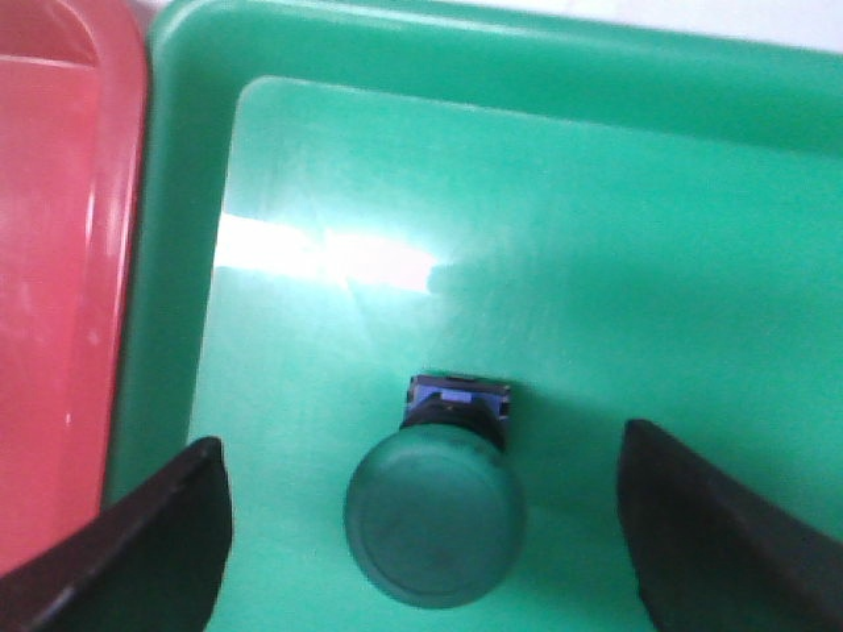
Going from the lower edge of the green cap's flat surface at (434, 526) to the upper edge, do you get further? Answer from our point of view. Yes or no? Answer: No.
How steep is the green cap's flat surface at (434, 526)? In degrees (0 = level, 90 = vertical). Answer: 2°.
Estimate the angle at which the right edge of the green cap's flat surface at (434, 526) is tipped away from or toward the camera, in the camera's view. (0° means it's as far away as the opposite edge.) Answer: 5° toward.
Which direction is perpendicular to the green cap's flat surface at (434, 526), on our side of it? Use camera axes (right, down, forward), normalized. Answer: (-0.09, 0.08, -0.99)
